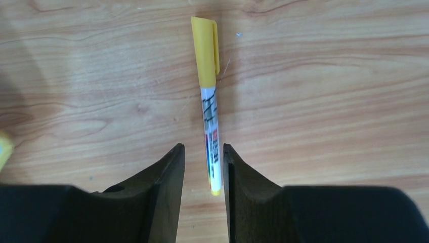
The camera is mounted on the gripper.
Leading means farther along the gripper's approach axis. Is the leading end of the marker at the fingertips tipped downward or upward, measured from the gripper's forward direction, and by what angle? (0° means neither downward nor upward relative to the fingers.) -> up by 69°
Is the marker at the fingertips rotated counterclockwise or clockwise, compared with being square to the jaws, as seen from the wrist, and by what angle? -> CCW by 3°
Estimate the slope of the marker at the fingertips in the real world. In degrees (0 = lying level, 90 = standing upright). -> 1°
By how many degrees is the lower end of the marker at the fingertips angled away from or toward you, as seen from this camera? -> away by 30°
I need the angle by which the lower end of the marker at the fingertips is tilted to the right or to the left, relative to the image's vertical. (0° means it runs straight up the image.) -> right by 3°
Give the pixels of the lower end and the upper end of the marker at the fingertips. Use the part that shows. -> (214, 195) and (205, 16)
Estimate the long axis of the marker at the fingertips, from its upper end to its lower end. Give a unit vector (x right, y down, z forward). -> x=0.04, y=0.87, z=0.49
